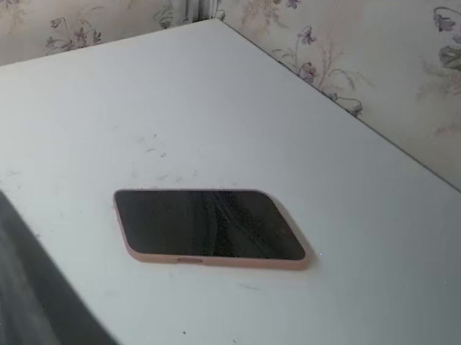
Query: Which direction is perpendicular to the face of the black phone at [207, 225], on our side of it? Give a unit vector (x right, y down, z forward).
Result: (0.13, -0.68, -0.72)
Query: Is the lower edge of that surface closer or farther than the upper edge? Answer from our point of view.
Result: Closer
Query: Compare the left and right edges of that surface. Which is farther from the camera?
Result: The right edge
